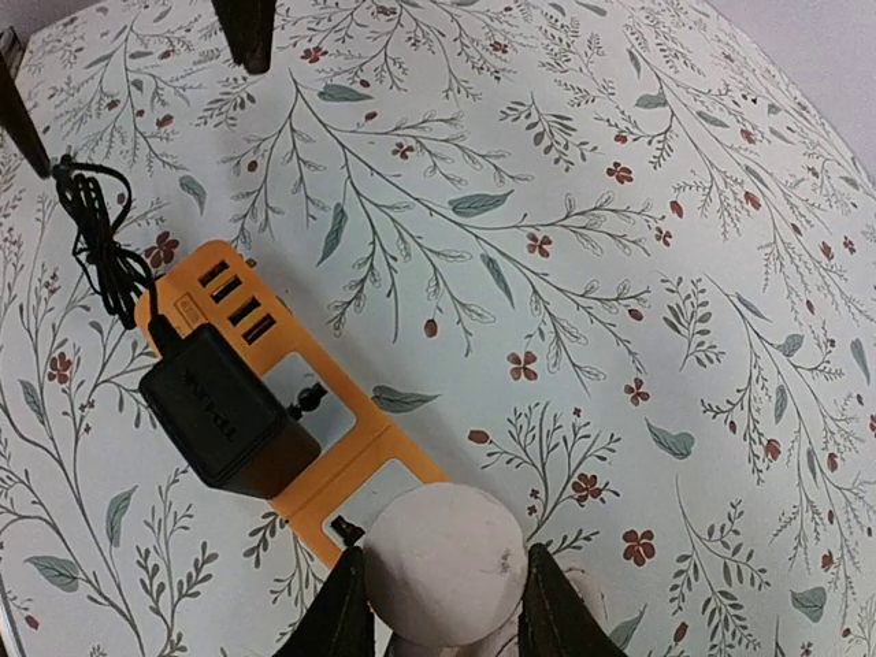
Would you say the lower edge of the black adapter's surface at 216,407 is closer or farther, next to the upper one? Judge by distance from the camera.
Closer
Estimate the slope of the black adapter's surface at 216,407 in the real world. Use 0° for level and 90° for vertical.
2°
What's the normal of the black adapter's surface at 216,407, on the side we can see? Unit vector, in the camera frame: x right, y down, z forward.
x=0.12, y=-0.40, z=-0.91
